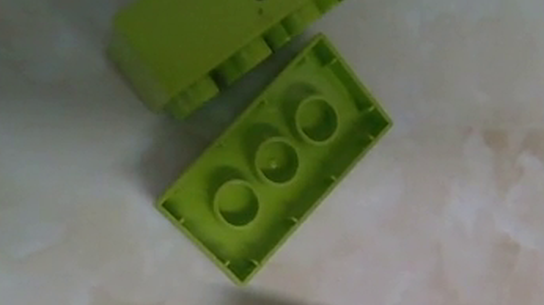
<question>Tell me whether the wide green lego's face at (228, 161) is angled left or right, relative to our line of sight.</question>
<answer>right</answer>
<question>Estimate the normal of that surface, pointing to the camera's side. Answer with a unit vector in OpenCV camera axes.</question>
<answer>x=0.23, y=-0.09, z=-0.97</answer>
